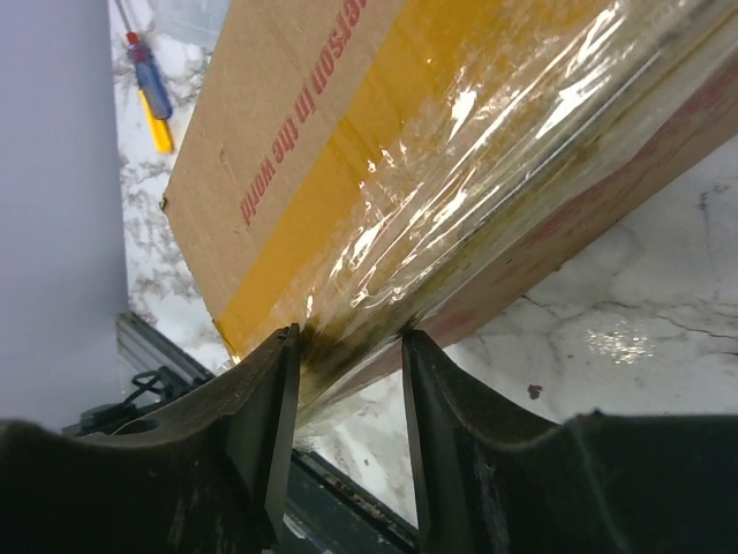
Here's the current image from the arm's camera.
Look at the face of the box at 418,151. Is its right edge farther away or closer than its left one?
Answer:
closer
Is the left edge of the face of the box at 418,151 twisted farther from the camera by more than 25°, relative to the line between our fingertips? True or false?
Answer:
true
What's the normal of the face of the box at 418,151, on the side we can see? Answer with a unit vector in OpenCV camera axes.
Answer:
(-0.63, 0.16, -0.76)
